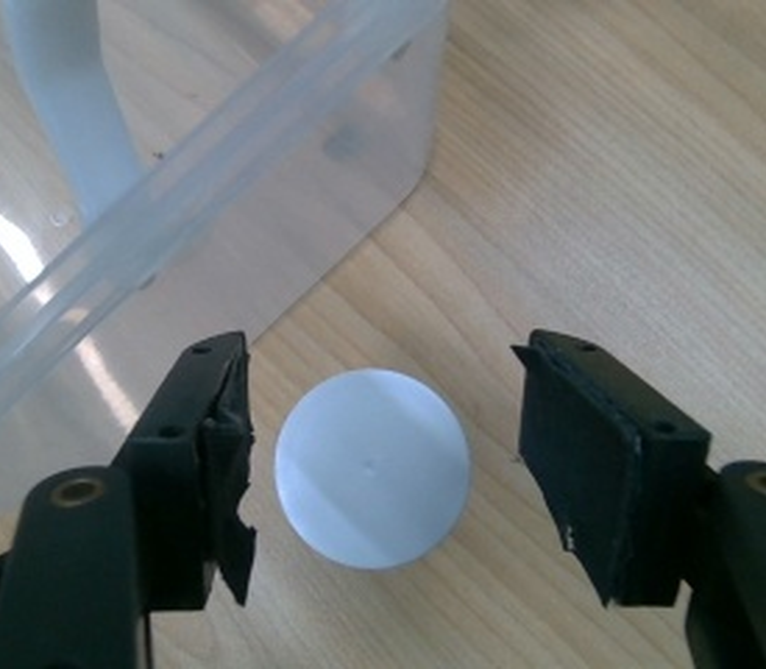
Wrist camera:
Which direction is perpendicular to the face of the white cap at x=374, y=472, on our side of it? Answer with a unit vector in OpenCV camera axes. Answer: x=-0.02, y=-0.17, z=-0.99
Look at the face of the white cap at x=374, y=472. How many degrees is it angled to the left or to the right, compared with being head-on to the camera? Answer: Left by 2 degrees
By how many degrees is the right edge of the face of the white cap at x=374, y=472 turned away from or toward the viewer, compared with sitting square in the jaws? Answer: Toward by 6 degrees
